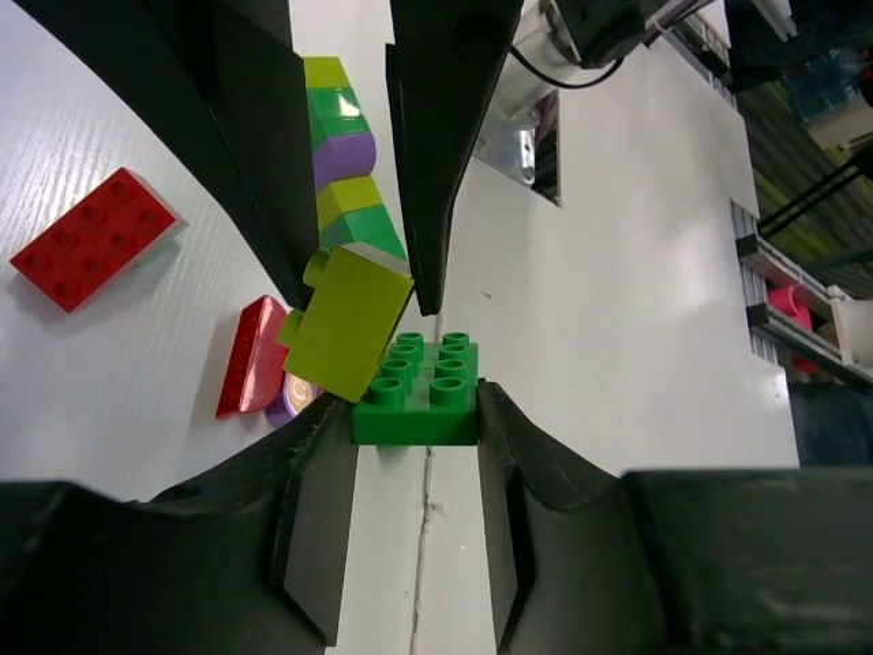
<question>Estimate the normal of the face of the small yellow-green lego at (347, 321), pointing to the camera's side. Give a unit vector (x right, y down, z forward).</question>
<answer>(-0.06, 0.16, -0.99)</answer>
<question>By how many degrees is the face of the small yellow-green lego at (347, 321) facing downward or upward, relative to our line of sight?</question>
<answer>down by 9°</answer>
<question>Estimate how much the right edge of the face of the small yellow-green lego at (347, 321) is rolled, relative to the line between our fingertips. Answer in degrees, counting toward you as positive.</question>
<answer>3</answer>
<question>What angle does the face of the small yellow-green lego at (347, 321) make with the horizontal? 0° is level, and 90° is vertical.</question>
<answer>47°</answer>
